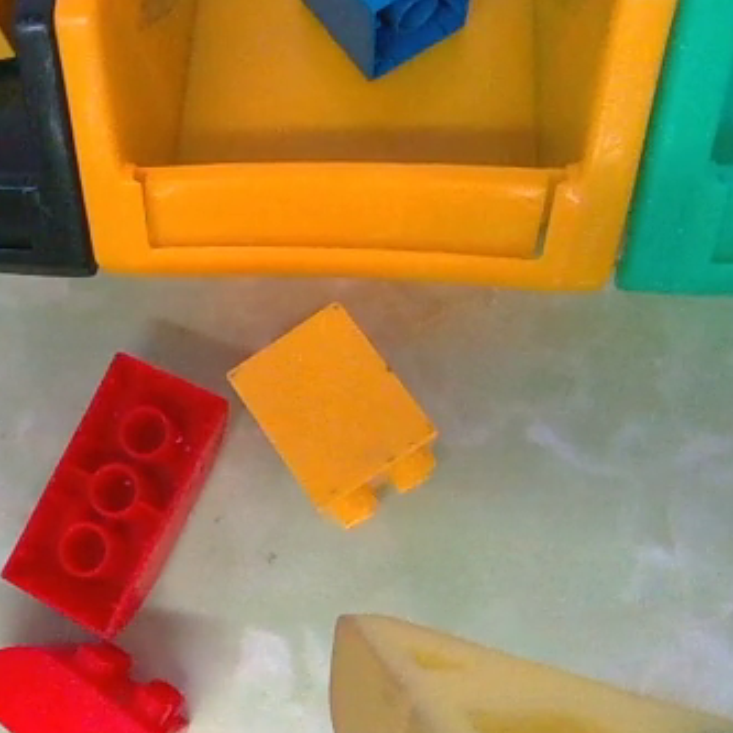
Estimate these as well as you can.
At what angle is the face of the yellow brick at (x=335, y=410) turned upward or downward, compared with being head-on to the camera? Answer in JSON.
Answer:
{"direction": "up", "degrees": 12}
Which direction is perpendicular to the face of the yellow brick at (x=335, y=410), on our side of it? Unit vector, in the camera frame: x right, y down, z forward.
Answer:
x=0.00, y=-0.25, z=-0.97
